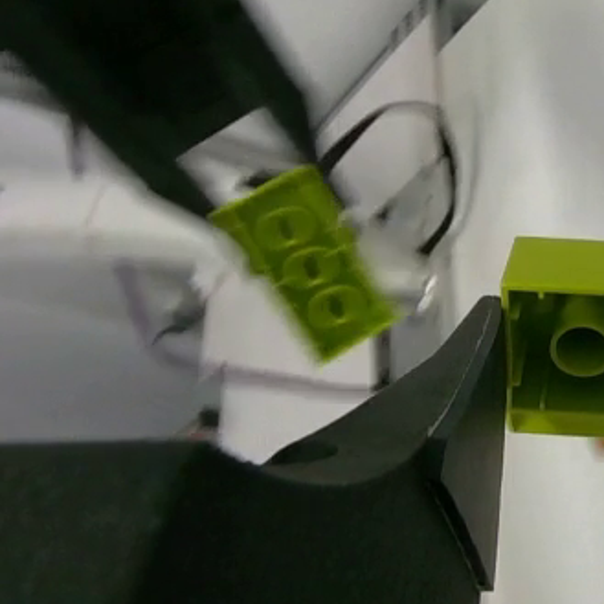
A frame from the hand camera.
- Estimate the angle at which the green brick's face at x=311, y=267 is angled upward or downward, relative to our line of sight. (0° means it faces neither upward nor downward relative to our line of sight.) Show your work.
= Normal (right, down, forward): x=-0.08, y=0.13, z=-0.99
Result: 5 deg down
